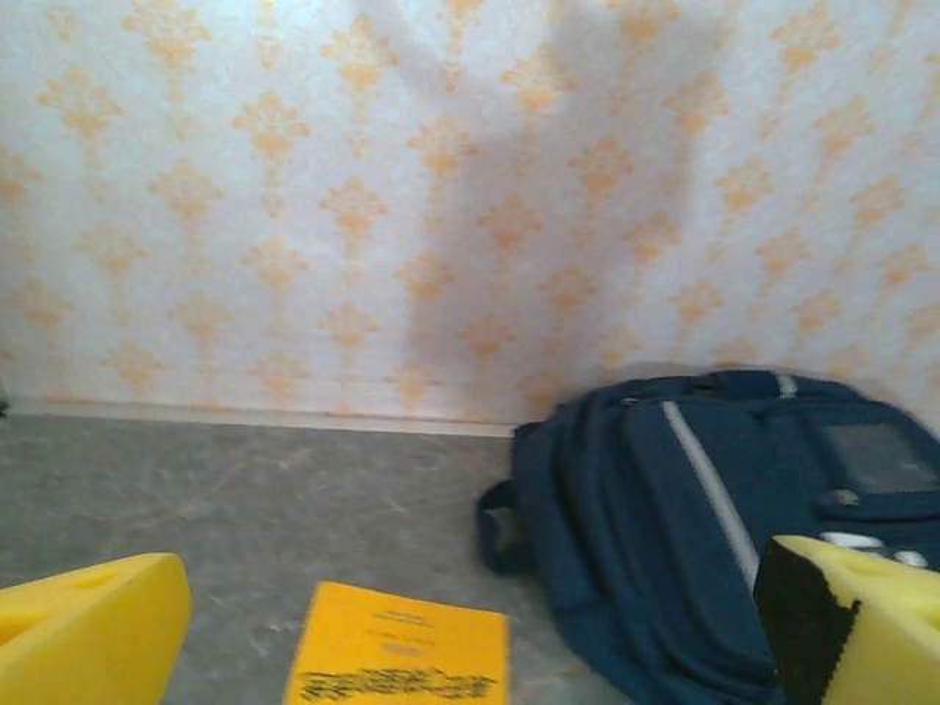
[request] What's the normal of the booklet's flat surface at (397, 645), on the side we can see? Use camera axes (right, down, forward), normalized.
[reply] [0.22, -0.80, -0.55]
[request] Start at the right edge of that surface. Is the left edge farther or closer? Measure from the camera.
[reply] closer
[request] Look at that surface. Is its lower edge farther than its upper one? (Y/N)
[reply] N
